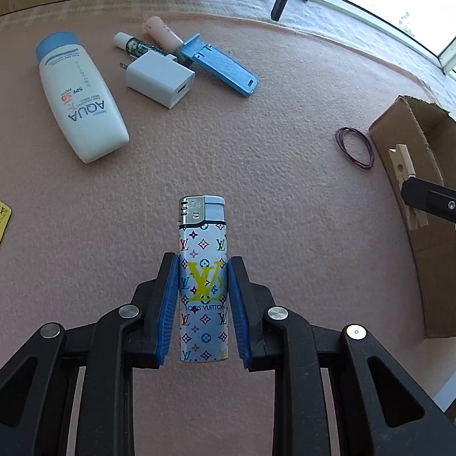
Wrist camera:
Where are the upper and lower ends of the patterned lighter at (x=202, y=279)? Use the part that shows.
(x=201, y=195) and (x=204, y=362)
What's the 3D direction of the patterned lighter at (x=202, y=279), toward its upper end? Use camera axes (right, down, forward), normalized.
[-0.04, -0.98, 0.21]
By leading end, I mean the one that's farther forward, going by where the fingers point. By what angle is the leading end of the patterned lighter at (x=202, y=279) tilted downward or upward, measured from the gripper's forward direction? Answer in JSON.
{"direction": "up", "degrees": 55}
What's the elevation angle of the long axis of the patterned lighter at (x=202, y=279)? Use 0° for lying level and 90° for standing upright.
4°
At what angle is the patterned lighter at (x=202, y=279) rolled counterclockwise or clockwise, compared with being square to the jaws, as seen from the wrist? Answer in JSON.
{"direction": "CCW", "degrees": 1}
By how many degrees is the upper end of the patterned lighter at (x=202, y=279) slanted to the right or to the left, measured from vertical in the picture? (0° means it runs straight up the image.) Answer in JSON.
{"direction": "left", "degrees": 1}
